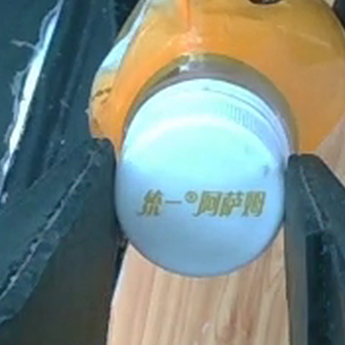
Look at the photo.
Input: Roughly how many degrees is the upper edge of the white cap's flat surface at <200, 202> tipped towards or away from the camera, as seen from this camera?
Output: Towards the camera by 26 degrees.
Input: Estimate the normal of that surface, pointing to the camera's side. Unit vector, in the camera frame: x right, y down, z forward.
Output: (-0.01, 0.40, -0.92)
